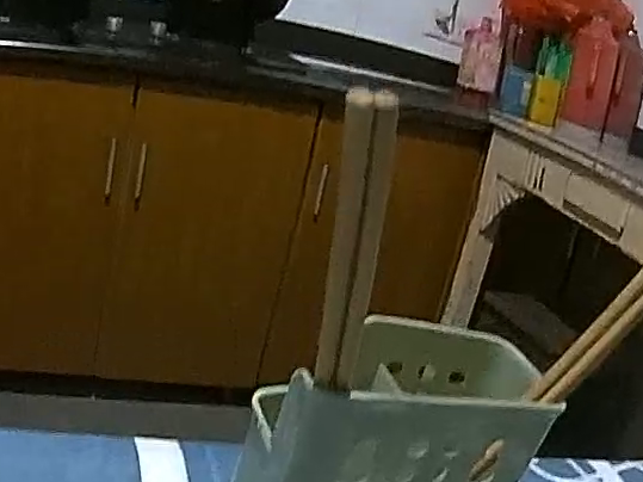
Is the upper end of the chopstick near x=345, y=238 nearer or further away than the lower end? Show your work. Ends: upper x=362, y=87; lower x=321, y=388
Axis, lower to upper (right, down, forward): x=0.09, y=-0.72, z=-0.69
Result: Nearer.
